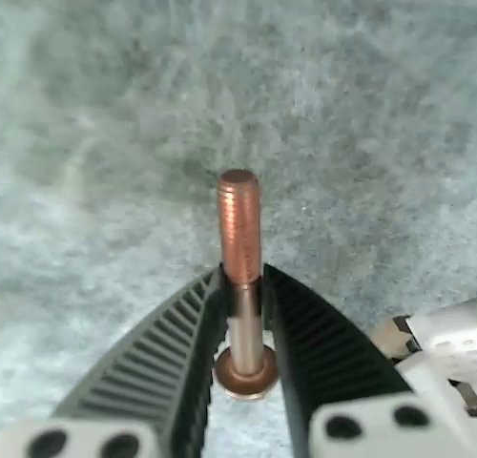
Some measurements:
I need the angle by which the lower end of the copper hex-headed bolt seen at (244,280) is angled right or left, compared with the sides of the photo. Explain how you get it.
Ends: lower (252,398); upper (237,169)
Result: Right by 4 degrees.
